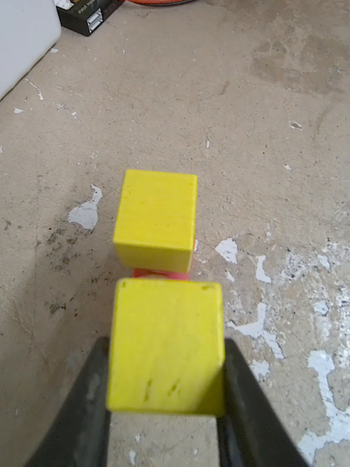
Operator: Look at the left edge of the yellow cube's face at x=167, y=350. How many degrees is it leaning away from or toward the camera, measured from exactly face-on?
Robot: 4 degrees toward.
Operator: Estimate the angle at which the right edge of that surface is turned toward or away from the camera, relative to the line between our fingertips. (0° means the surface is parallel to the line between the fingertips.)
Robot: 3 degrees away.
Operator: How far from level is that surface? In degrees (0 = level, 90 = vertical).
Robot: 8 degrees.
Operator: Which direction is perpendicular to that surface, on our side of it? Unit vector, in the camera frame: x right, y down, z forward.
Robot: (0.10, -0.26, -0.96)
